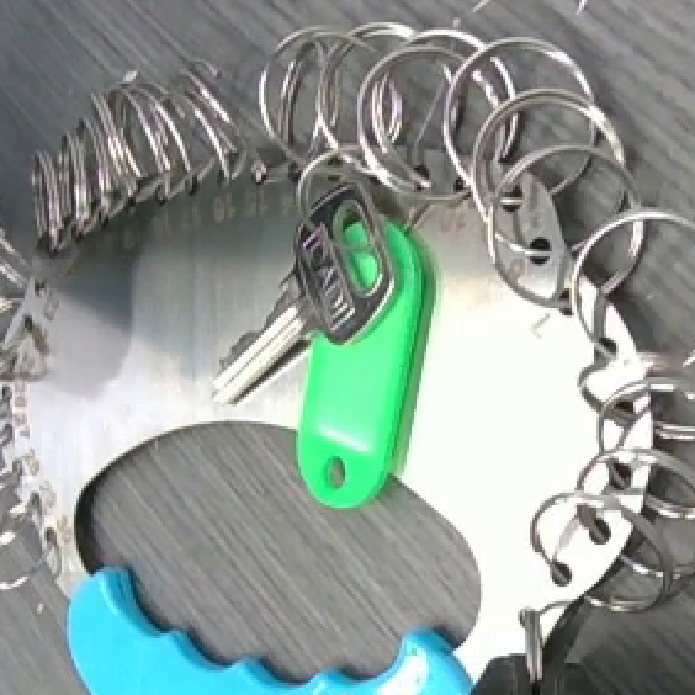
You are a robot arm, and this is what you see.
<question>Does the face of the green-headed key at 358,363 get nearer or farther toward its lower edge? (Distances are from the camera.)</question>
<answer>nearer</answer>
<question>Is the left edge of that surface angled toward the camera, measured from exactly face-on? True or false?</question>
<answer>false</answer>
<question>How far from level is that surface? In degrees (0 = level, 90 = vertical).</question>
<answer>3°</answer>
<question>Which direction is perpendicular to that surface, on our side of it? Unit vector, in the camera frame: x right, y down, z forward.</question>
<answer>[-0.71, -0.12, -0.69]</answer>
